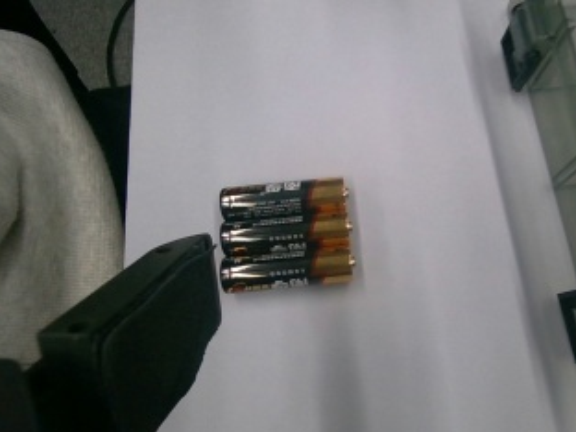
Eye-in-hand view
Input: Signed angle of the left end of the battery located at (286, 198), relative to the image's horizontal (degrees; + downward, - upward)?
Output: 7
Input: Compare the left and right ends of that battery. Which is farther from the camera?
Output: left
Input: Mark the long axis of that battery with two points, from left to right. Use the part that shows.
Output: (220, 205) and (347, 190)
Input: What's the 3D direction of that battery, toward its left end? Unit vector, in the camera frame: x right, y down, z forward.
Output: [-0.98, 0.12, 0.16]
